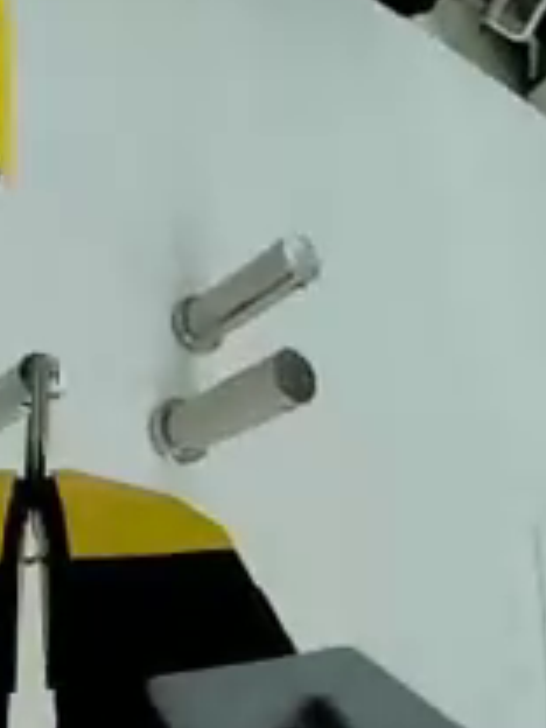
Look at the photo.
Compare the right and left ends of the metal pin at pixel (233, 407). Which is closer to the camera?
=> the right end
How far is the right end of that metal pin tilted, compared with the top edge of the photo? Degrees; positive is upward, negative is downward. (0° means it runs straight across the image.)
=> 26
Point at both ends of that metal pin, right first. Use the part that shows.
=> (312, 366) and (152, 444)
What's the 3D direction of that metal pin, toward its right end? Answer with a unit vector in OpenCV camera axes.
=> x=0.68, y=-0.36, z=-0.64
